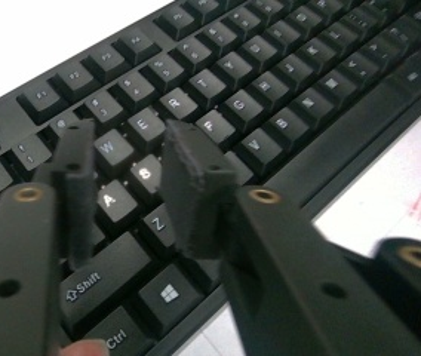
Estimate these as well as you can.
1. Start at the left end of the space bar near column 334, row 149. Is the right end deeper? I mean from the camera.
yes
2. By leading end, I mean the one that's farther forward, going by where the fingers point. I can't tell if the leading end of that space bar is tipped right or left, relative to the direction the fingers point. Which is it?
right
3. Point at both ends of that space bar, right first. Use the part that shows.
column 400, row 89 and column 281, row 199
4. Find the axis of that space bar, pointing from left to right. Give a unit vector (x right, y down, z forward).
(0.66, -0.56, 0.49)
